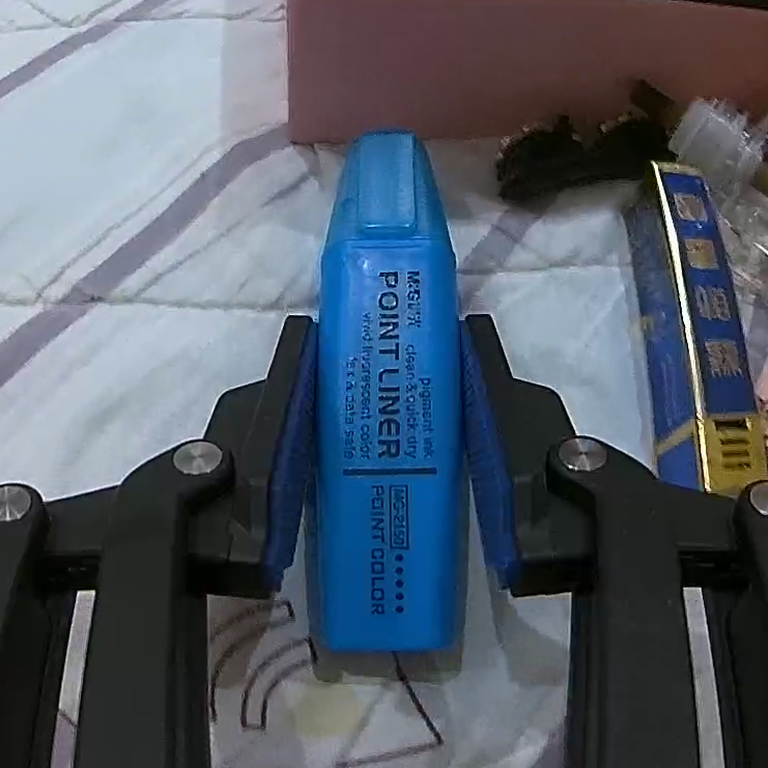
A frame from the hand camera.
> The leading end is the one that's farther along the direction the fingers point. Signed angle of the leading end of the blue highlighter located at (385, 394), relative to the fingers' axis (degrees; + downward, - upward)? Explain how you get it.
Ends: upper (386, 132); lower (383, 652)
Axis, lower to upper (right, down, forward): [0.01, -0.98, 0.22]
Fingers: [-0.01, -0.57, 0.82]
Result: -43
